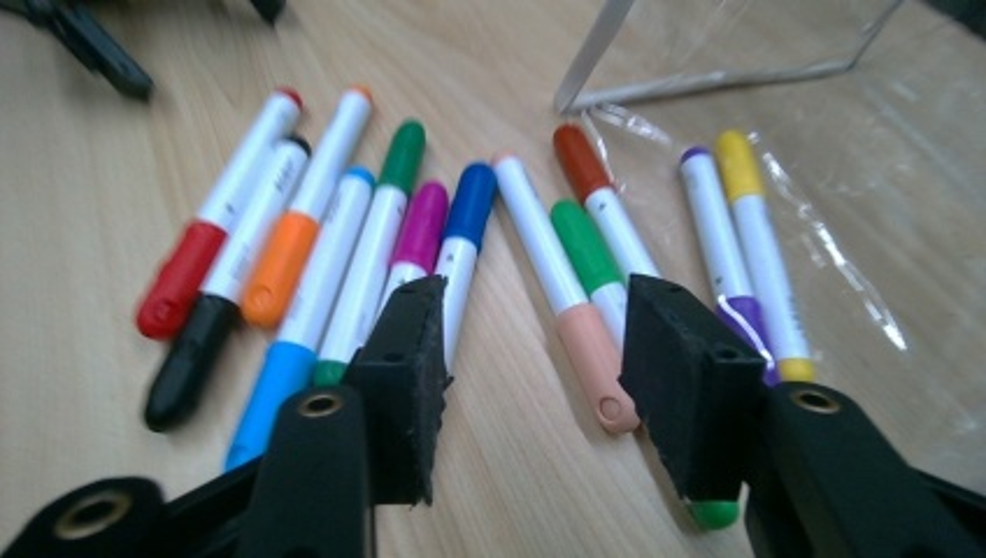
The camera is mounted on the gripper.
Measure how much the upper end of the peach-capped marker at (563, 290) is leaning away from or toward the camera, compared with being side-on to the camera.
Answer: 30° away from the camera
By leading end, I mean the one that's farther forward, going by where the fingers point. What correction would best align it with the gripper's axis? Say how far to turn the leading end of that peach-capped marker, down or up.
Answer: Turn it 39° down
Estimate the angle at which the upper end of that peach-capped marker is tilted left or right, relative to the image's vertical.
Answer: 24° left
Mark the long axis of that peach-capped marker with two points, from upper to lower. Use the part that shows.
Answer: (502, 154) and (626, 432)
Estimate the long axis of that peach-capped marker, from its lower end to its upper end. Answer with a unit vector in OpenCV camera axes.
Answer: x=-0.29, y=-0.80, z=0.52
